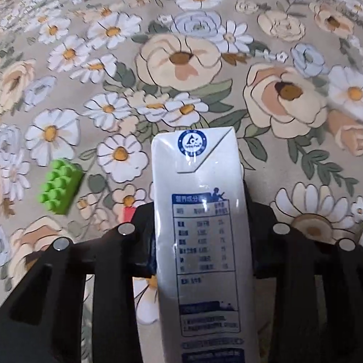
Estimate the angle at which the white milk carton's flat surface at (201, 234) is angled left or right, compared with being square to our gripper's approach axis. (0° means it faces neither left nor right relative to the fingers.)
right by 2°
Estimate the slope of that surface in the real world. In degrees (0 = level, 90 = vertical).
2°
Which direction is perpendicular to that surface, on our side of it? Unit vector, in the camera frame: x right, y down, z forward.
[-0.07, -0.26, -0.96]
